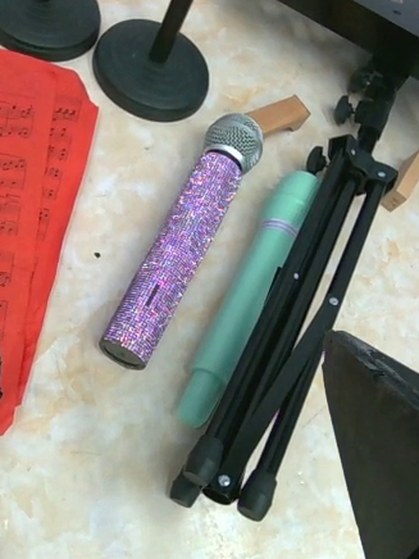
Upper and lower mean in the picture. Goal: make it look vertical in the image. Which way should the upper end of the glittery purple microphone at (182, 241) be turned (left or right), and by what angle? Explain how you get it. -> Ends: upper (246, 115); lower (119, 364)
Result: turn it left by 27 degrees
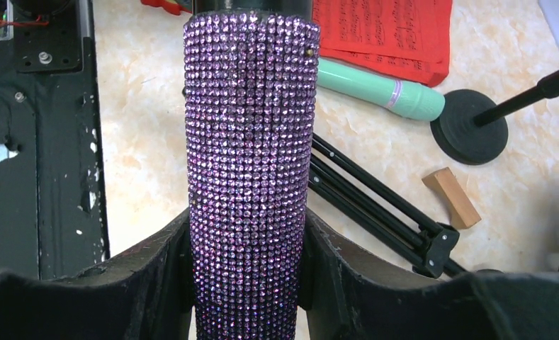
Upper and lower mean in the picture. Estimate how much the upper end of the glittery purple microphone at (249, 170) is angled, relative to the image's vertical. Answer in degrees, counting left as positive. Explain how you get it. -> Ends: upper (248, 0); lower (250, 339)
Result: 0
